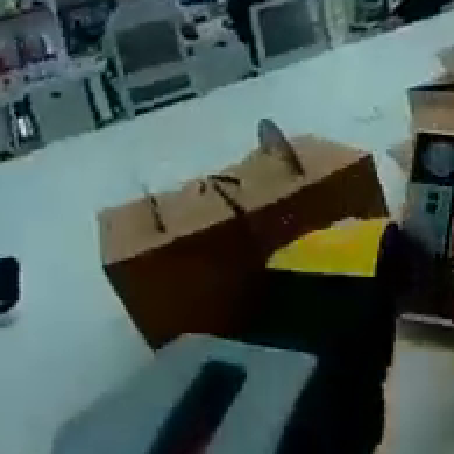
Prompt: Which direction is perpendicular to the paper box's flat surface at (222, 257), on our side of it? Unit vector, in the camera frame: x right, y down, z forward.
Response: x=0.26, y=0.37, z=-0.89

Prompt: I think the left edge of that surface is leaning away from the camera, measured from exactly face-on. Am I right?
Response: No.

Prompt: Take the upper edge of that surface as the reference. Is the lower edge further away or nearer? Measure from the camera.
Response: Further away.

